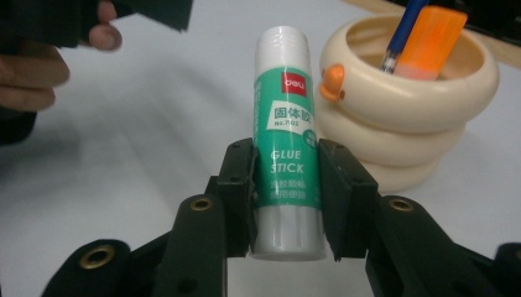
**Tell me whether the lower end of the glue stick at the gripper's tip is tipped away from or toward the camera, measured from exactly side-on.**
toward

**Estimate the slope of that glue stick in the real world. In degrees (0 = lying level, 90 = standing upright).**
14 degrees

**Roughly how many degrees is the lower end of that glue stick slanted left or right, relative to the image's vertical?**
right by 2 degrees

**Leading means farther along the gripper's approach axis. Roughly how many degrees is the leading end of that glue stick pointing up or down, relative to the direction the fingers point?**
up by 46 degrees

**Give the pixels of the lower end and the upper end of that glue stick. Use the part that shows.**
(x=290, y=260) and (x=281, y=26)

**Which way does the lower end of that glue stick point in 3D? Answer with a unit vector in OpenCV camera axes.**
x=-0.01, y=0.90, z=-0.44

